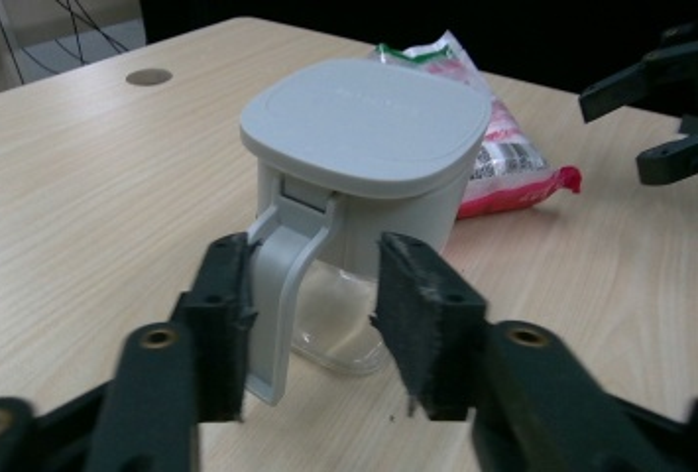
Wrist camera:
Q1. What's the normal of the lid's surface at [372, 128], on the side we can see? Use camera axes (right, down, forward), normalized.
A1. x=0.13, y=-0.73, z=-0.67

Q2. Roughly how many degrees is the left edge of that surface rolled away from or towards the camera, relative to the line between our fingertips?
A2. 1° towards

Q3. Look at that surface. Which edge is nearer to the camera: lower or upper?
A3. Lower

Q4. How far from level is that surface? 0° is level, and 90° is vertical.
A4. 2°

